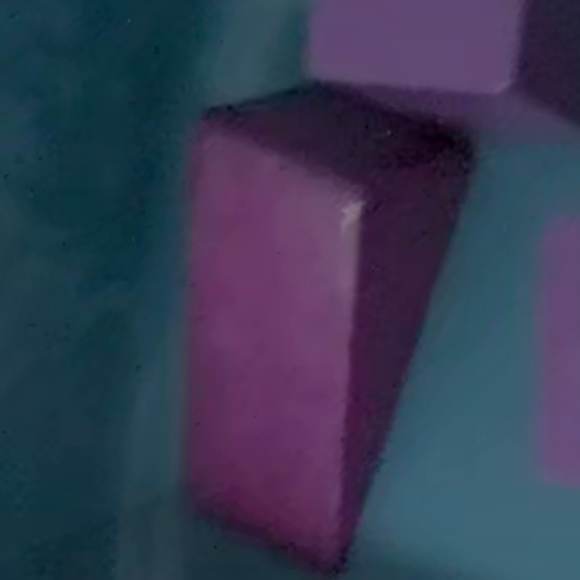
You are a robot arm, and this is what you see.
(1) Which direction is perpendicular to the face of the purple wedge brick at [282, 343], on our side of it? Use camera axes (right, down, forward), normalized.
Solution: x=-0.63, y=0.11, z=-0.77
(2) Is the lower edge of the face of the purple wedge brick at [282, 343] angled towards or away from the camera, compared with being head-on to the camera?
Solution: away
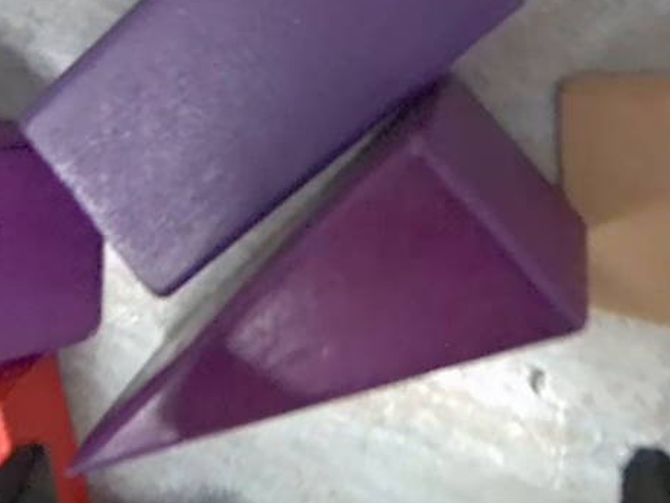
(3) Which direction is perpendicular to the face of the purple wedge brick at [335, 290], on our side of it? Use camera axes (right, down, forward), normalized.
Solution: x=-0.19, y=0.43, z=-0.88
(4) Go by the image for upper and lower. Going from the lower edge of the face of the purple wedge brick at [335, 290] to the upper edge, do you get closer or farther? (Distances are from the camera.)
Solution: closer
